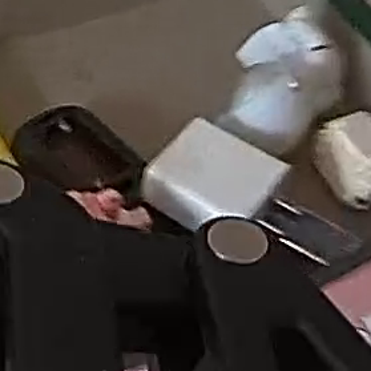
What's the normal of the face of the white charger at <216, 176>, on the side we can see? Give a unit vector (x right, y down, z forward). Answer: (0.11, -0.60, -0.79)
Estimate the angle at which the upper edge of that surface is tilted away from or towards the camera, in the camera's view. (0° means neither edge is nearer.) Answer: away by 38 degrees
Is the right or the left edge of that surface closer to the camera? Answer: left
